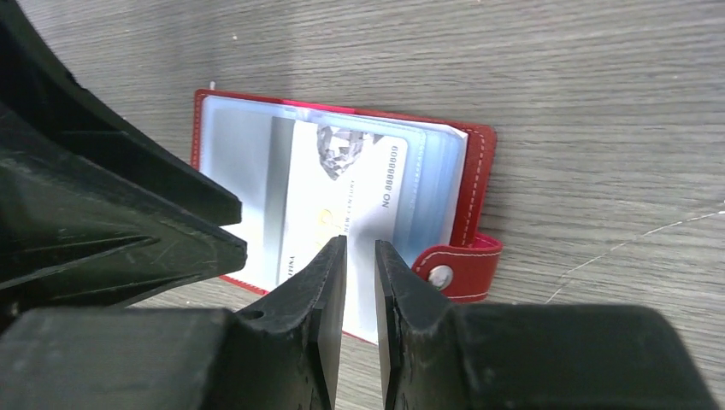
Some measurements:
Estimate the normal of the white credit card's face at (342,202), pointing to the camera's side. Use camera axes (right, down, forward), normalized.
x=-0.48, y=0.12, z=-0.87
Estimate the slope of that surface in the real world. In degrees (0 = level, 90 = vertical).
3 degrees
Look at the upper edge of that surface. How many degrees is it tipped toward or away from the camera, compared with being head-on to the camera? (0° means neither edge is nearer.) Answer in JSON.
{"direction": "toward", "degrees": 7}
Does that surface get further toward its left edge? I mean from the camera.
Yep
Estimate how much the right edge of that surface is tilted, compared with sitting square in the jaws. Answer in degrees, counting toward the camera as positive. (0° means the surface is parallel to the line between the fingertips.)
28
